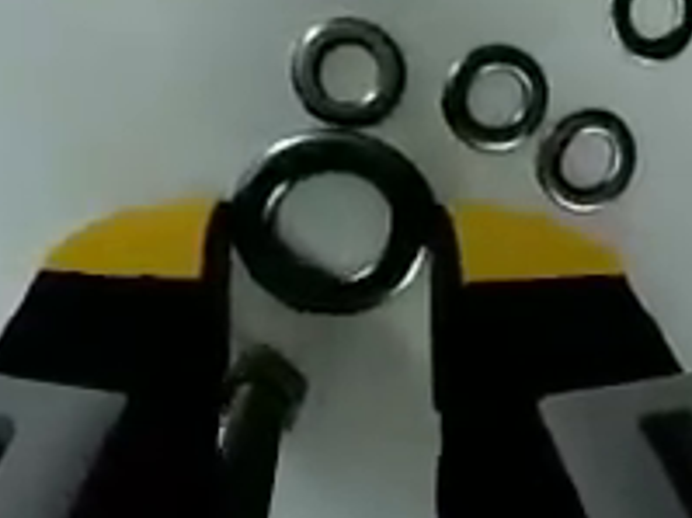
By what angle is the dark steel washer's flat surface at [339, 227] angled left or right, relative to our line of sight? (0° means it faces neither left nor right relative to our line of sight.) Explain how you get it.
Normal (right, down, forward): [0.01, 0.34, -0.94]
Result: 0°
